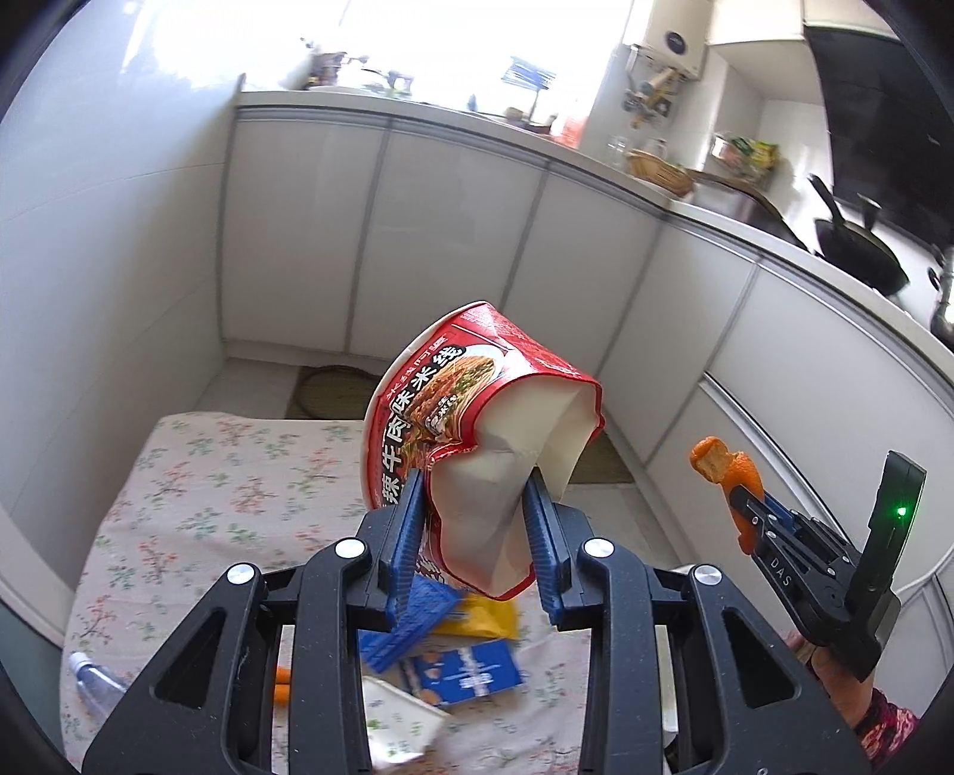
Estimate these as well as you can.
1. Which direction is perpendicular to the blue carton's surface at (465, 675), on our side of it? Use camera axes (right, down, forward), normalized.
x=0.25, y=-0.81, z=-0.53
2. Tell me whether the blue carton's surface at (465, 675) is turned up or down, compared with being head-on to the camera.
Up
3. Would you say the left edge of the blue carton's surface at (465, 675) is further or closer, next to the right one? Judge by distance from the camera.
Closer
